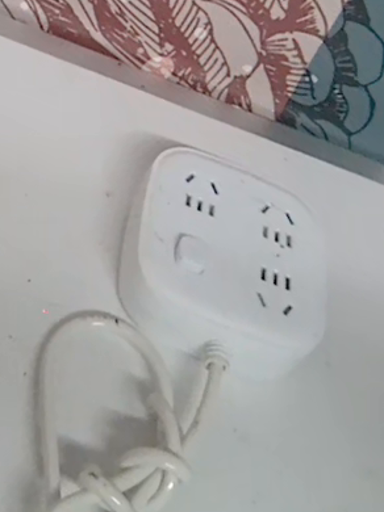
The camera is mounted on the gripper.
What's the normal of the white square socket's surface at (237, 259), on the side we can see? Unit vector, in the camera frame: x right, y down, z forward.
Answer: (0.40, -0.54, -0.74)
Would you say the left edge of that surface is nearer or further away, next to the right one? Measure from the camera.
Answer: nearer
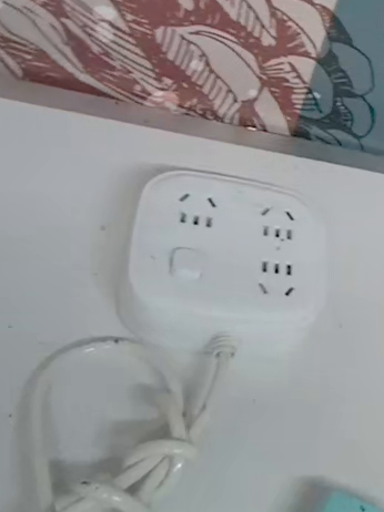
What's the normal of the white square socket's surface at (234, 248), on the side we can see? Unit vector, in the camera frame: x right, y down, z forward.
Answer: (0.17, -0.62, -0.76)
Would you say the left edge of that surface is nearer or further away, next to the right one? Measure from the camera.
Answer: nearer
